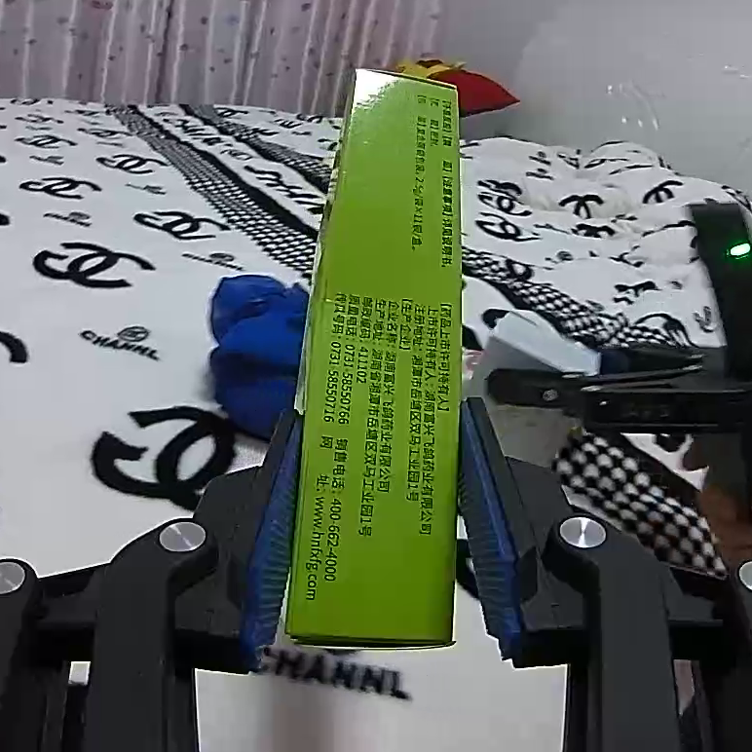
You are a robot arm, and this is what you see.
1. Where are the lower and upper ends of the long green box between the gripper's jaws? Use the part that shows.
(373,648) and (399,71)
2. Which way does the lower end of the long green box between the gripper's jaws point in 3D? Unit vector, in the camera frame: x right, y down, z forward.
(-0.05, 0.94, -0.33)
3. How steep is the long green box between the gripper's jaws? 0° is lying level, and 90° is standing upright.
40 degrees
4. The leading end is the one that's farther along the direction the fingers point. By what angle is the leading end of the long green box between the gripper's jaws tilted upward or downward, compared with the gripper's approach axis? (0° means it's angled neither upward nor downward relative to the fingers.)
up by 46 degrees
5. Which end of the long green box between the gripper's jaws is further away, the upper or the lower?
upper
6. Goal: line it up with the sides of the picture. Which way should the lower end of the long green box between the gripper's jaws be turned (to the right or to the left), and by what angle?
turn it right by 3 degrees
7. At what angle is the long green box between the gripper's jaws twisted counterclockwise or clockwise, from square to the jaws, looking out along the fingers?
CW by 4 degrees
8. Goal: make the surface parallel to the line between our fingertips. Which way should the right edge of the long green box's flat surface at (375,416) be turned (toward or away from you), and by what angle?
turn it toward me by 9 degrees
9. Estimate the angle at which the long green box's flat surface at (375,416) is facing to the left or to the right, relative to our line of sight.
right by 9 degrees
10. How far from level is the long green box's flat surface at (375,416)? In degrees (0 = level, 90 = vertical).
40 degrees
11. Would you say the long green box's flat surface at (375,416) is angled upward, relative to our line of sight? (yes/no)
yes
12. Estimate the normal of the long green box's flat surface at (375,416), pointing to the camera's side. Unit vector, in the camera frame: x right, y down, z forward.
(0.15, -0.33, -0.93)
